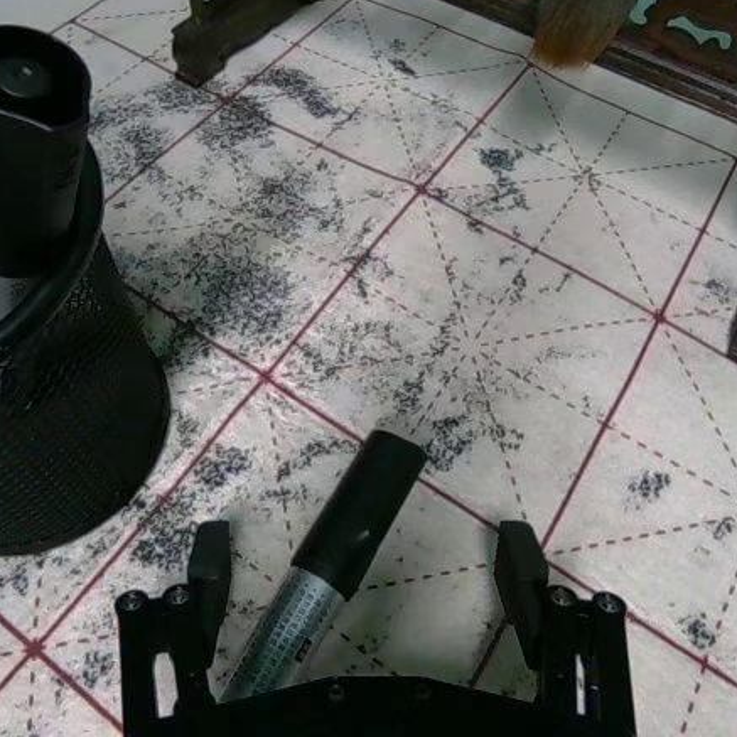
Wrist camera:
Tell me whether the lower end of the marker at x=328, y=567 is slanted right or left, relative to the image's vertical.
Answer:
Left.
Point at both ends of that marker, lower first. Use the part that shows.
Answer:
x=242, y=713 and x=404, y=438
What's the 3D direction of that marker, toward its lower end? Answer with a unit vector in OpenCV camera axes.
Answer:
[-0.50, 0.77, -0.39]
